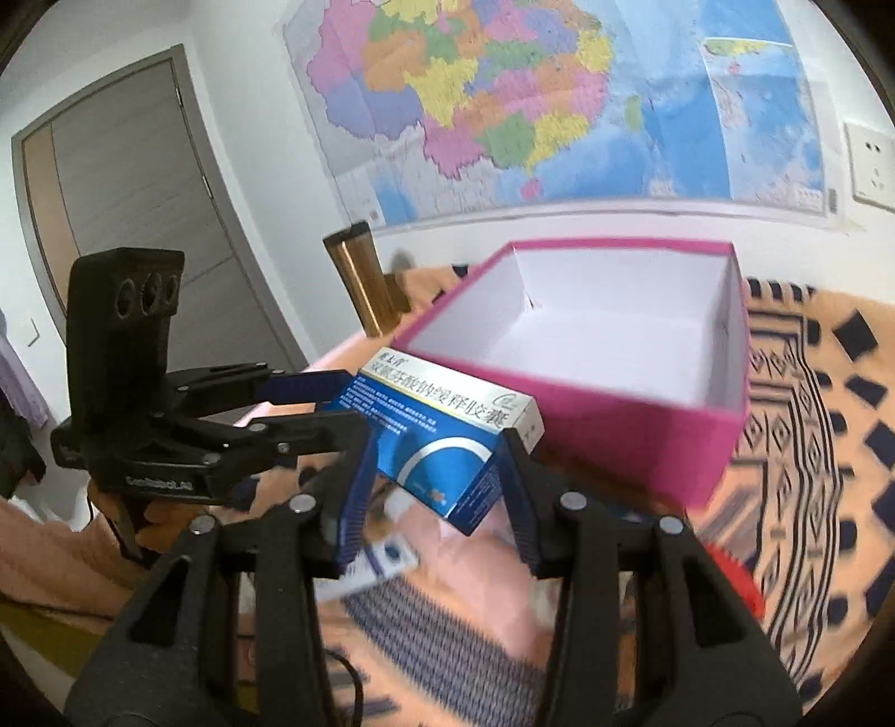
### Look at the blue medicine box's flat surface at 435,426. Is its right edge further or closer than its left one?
Closer

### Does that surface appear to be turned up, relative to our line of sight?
Yes

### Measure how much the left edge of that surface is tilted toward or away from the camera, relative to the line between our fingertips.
Away by 26°

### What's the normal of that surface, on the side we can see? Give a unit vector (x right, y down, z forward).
[-0.40, -0.59, -0.70]

